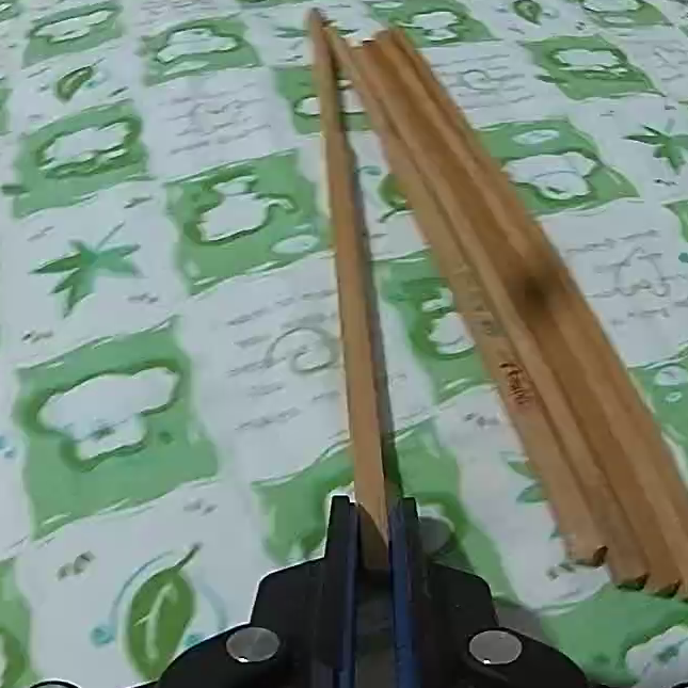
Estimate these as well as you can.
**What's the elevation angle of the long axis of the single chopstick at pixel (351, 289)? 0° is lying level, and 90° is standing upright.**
1 degree

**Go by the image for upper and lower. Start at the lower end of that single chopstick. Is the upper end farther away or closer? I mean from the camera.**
farther away

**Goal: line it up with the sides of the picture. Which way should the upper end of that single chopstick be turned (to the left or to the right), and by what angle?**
turn it 6 degrees to the right

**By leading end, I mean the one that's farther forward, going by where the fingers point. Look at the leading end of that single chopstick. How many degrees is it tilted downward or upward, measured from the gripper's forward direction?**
42 degrees upward

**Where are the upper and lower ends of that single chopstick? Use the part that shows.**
(322, 10) and (382, 570)

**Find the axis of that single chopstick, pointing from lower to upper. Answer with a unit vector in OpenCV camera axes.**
[-0.08, -0.82, 0.56]

